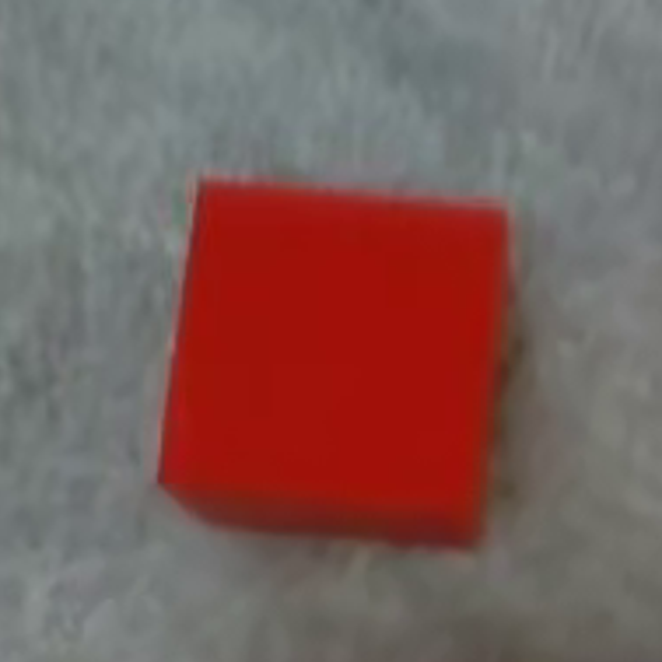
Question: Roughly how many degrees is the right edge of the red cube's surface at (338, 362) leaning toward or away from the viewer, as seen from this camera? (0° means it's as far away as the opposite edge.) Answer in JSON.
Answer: {"direction": "toward", "degrees": 2}

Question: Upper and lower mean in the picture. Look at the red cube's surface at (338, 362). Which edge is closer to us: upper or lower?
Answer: the lower edge

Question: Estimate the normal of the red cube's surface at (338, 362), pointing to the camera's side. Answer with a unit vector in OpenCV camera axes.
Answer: (-0.03, -0.18, -0.98)

